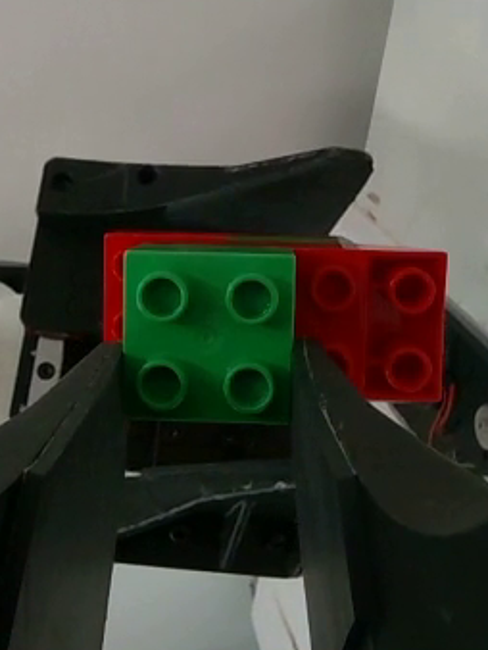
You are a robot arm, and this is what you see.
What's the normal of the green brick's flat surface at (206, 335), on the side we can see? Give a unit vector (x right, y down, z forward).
(0.01, 0.11, -0.99)
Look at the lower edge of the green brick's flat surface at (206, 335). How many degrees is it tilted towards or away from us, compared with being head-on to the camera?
Away from us by 7°.
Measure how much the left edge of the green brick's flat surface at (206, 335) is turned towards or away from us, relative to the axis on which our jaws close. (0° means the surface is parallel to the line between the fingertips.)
0°.
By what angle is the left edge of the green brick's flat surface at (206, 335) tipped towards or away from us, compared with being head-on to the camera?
Away from us by 2°.
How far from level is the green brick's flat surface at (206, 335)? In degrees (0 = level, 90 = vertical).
77°.
